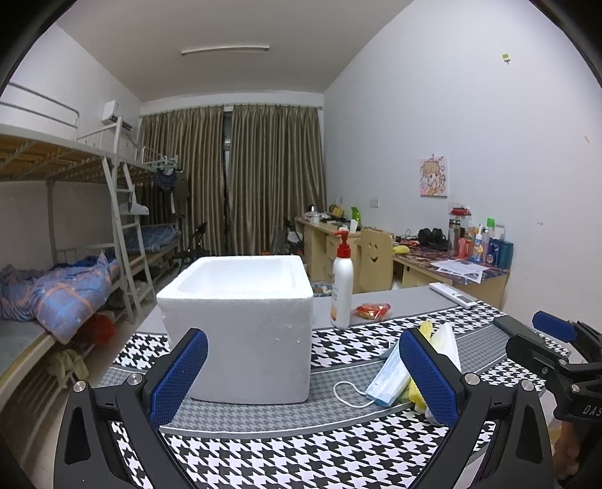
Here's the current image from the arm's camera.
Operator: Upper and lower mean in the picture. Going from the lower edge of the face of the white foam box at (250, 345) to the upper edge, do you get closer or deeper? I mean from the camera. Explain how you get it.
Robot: Normal (right, down, forward): (0.09, 0.18, -0.98)
Result: Closer
